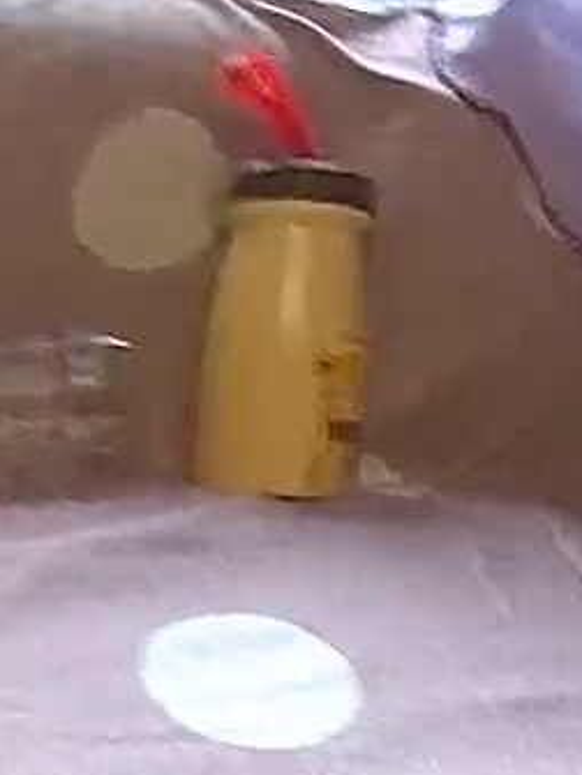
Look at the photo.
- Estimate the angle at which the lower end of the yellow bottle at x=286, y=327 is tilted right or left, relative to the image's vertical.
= Left by 5°.
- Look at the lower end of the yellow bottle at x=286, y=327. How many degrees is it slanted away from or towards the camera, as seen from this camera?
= Towards by 12°.
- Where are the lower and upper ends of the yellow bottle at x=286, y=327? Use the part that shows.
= x=274, y=496 and x=302, y=159
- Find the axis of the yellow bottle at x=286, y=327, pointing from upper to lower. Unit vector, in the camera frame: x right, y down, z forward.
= [-0.05, 0.99, -0.16]
